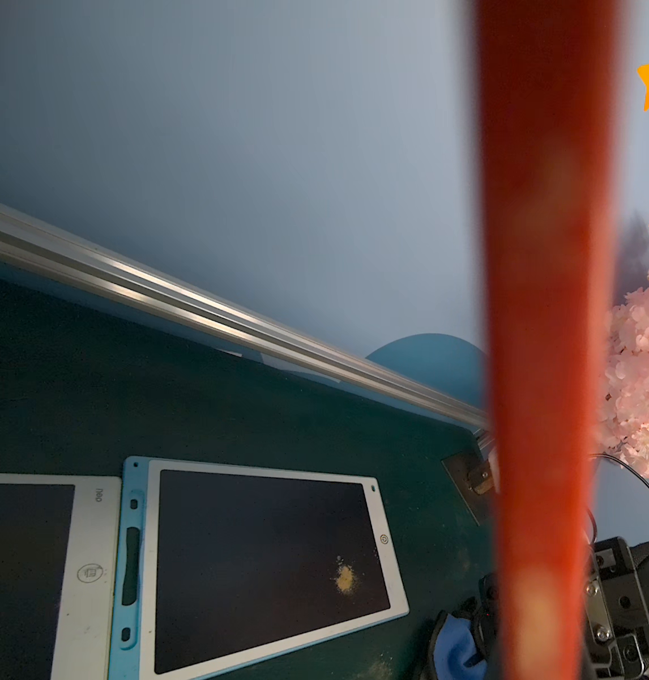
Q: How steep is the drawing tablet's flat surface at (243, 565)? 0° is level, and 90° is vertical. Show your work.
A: Normal (right, down, forward): x=0.58, y=-0.59, z=-0.56
Up: x=0.58, y=-0.59, z=-0.56
Result: 0°.
